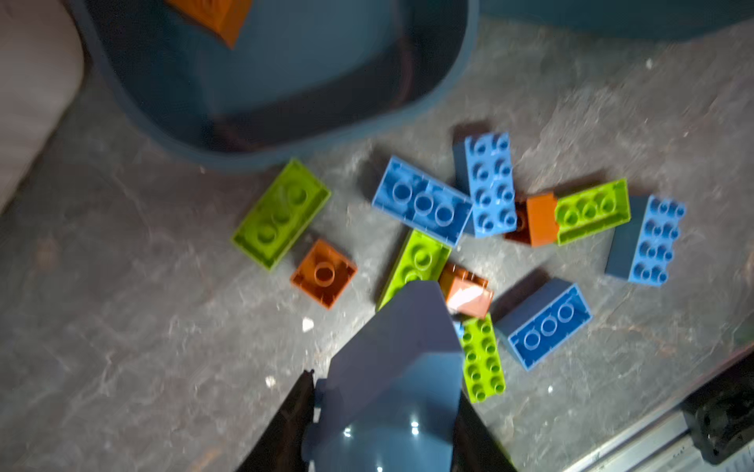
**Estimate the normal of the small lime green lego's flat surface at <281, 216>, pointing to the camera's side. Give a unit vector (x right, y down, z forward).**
x=0.19, y=0.13, z=-0.97

